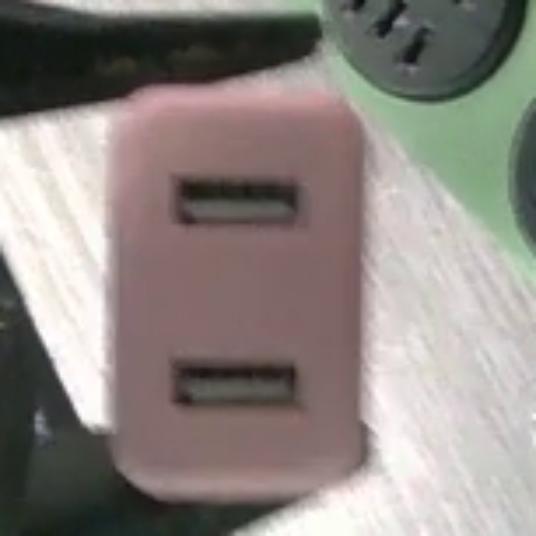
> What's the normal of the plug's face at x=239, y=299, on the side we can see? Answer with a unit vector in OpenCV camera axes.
x=0.01, y=0.09, z=-1.00
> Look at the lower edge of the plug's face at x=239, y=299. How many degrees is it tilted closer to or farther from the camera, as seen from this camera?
7° farther.
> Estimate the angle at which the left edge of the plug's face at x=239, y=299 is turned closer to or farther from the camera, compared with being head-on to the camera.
0°.
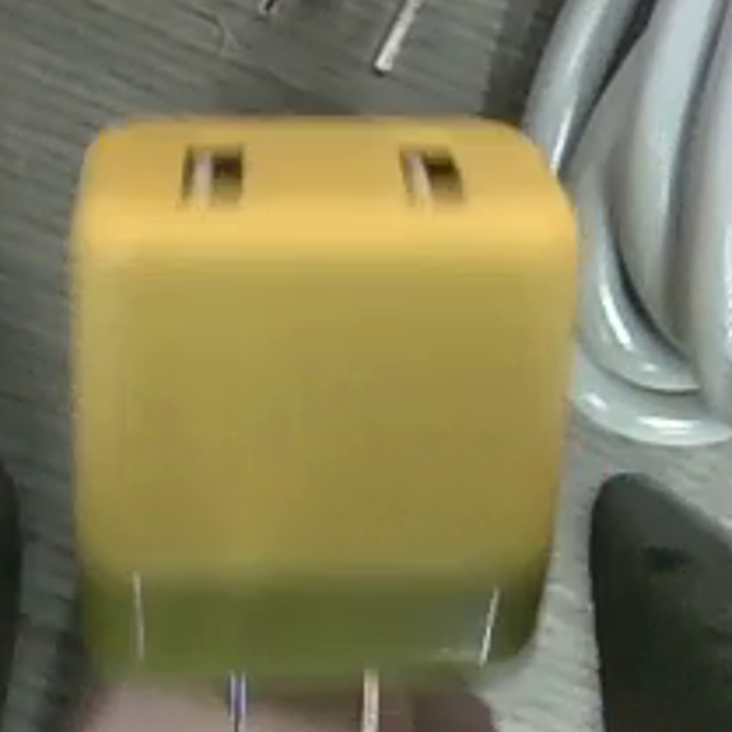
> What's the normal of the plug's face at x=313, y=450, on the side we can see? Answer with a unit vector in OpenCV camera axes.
x=0.09, y=0.36, z=-0.93
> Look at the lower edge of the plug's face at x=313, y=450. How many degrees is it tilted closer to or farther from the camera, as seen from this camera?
24° farther.
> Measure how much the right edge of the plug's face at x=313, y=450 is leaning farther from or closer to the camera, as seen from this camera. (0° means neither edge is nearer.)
4° farther.
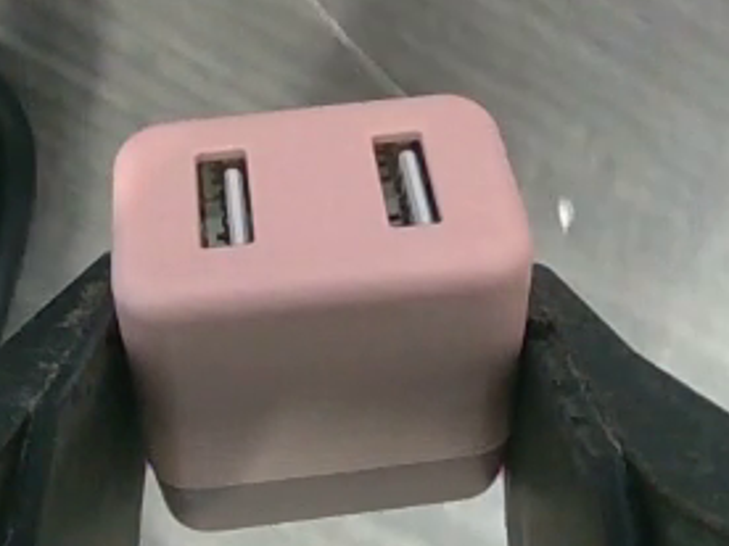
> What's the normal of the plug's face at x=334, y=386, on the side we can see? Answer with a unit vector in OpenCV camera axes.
x=0.11, y=0.69, z=-0.72
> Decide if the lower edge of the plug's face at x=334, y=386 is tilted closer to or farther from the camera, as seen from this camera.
Farther.
